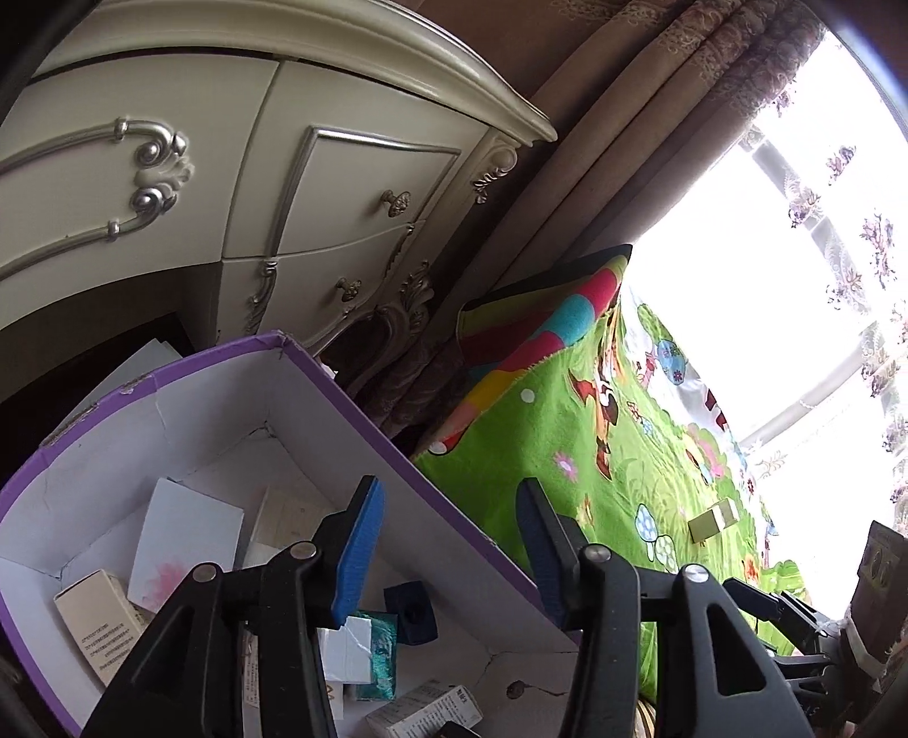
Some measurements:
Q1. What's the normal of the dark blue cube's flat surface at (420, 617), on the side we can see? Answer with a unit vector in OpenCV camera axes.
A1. x=0.50, y=-0.55, z=-0.68

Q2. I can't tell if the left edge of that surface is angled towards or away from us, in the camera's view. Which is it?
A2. towards

